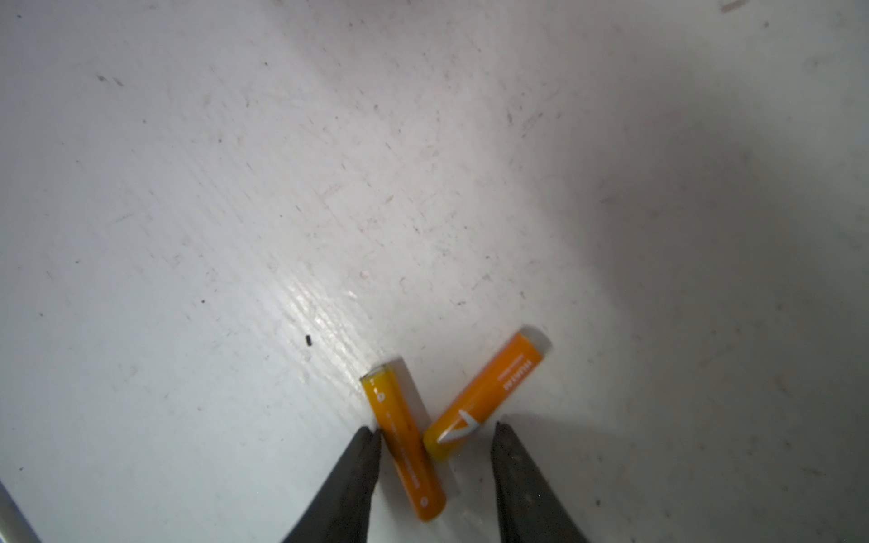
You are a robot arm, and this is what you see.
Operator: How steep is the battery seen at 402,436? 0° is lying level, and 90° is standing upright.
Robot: 0°
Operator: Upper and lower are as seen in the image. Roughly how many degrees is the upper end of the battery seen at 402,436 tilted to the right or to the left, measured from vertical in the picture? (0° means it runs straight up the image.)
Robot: to the left by 22°
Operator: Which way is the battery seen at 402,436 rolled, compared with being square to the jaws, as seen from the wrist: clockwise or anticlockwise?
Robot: anticlockwise
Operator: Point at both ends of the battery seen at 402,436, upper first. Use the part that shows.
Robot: 374,368 and 434,517
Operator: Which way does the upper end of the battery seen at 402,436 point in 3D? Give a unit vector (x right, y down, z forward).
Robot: x=-0.40, y=-0.92, z=0.01
